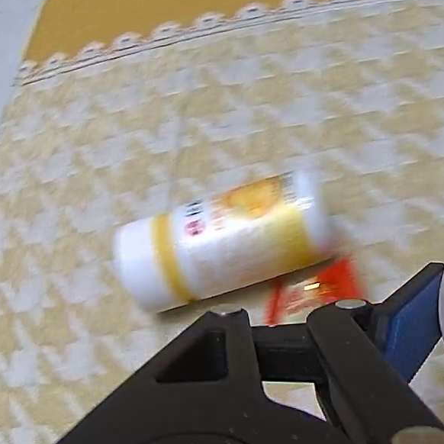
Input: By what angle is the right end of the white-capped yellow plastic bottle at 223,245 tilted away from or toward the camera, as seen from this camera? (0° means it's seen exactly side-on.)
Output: 13° toward
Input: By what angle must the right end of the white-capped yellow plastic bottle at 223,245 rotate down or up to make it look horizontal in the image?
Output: turn it 18° down
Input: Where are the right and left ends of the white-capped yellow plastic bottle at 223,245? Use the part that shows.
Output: 329,210 and 119,279
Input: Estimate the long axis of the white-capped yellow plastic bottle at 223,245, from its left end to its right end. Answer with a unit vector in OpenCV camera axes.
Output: (0.93, -0.30, -0.20)
